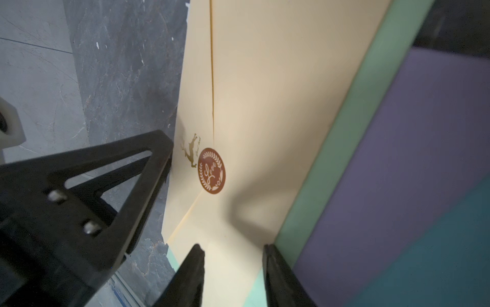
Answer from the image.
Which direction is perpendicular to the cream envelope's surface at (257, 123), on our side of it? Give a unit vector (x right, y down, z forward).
(-0.57, 0.18, -0.80)

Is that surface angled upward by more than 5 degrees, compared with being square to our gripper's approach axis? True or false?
true

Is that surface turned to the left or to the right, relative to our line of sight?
left

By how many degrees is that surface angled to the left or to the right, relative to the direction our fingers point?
38 degrees left

